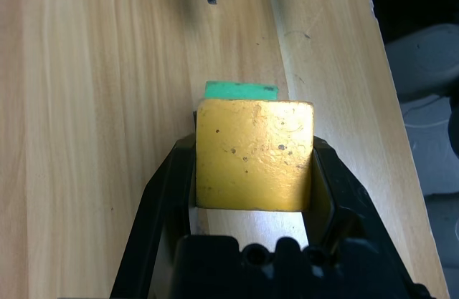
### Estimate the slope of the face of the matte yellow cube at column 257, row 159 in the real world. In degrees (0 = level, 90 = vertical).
11 degrees

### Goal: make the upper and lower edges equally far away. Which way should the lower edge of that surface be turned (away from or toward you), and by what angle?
turn it toward me by 5 degrees

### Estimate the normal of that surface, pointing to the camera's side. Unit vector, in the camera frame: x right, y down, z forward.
(-0.02, 0.06, -1.00)

